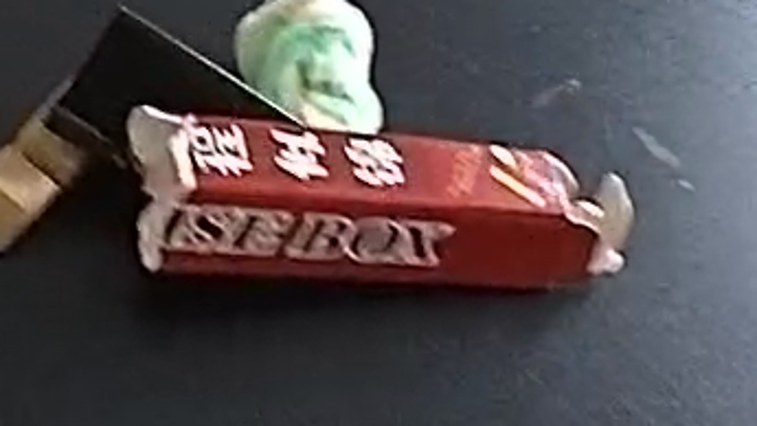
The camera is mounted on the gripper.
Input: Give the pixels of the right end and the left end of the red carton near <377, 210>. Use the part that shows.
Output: <630, 230> and <124, 192>
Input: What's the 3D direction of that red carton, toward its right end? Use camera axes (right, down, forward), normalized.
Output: (0.91, 0.07, 0.40)
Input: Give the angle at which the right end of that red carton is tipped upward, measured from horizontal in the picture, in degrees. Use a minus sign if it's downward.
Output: -4
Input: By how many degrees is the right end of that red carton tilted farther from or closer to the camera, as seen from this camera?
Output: 25 deg farther
